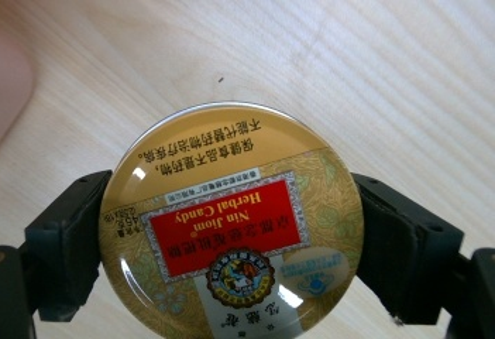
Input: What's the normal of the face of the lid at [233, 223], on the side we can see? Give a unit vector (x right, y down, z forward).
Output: x=0.16, y=0.19, z=-0.97
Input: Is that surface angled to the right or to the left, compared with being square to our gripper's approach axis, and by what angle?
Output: 1 deg left
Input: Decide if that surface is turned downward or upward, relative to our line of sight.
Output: Down
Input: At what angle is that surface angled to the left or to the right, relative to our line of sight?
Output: 7 deg right
